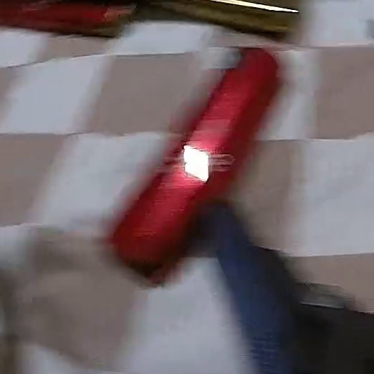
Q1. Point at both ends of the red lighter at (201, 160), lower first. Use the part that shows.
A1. (128, 265) and (268, 51)

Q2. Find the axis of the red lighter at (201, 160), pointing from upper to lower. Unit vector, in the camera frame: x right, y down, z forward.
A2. (-0.53, 0.79, -0.31)

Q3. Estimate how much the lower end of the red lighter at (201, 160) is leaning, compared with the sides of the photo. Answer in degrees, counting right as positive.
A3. -33

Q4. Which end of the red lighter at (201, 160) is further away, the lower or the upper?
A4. The upper end.

